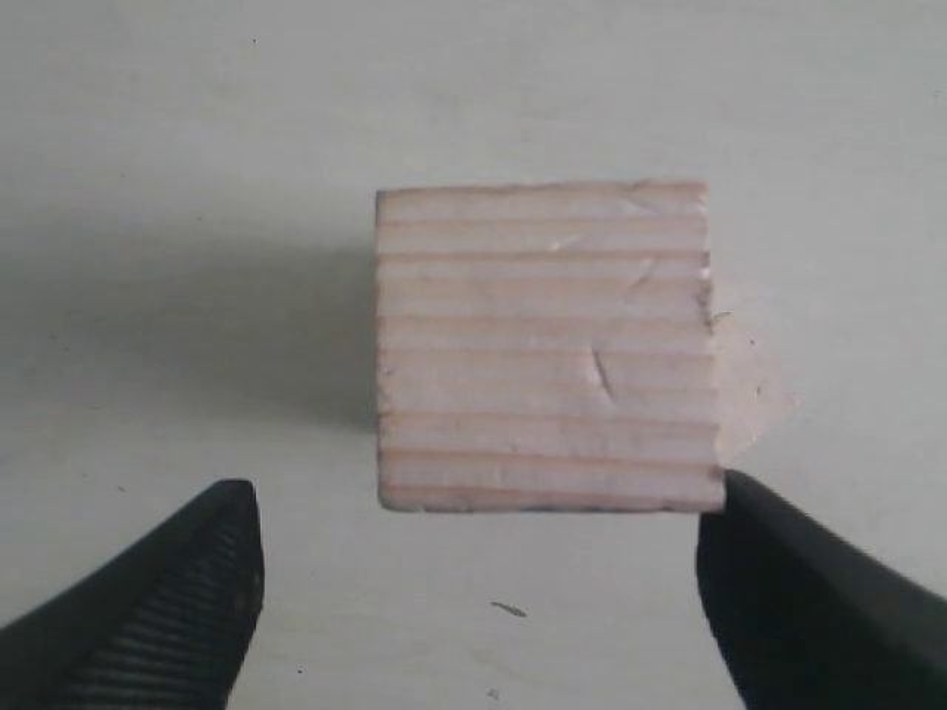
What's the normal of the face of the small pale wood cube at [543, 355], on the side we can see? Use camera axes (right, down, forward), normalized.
[-0.04, -0.11, -0.99]
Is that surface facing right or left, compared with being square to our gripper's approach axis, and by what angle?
left by 5 degrees
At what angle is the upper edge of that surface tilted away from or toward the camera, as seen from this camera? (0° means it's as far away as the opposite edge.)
away by 6 degrees
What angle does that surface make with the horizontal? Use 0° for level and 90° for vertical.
4 degrees
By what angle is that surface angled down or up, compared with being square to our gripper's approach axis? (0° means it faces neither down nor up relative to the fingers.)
up by 29 degrees
